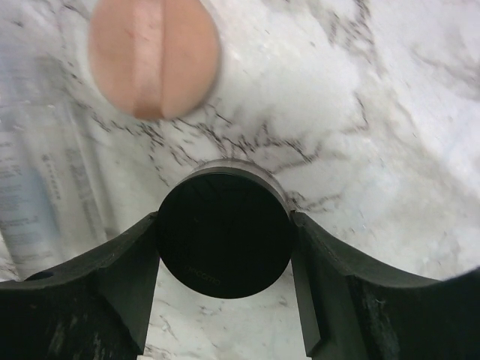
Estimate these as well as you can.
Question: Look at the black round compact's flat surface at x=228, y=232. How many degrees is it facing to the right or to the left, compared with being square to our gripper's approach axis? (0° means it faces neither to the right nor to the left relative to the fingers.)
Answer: 6 deg left.

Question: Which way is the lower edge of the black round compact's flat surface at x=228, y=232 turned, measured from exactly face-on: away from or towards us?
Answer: Away.

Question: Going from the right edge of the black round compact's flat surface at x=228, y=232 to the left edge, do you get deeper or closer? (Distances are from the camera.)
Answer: Deeper.

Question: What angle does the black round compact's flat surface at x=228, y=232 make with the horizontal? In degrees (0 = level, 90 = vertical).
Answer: 2 deg.

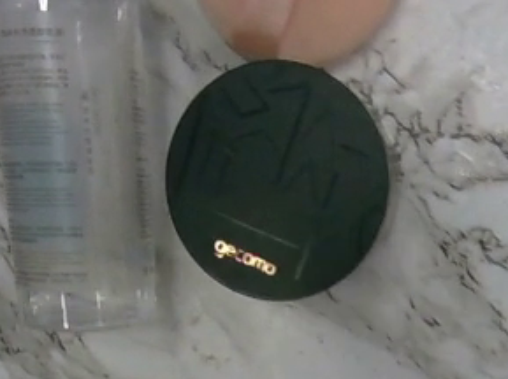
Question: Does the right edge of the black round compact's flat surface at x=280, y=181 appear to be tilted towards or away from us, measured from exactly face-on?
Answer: Towards.

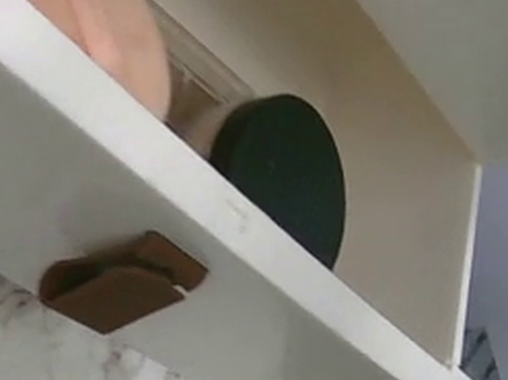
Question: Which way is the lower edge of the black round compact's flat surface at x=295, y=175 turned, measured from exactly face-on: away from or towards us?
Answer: Towards.

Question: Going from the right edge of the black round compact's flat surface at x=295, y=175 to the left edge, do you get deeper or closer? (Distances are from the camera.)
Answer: Closer.

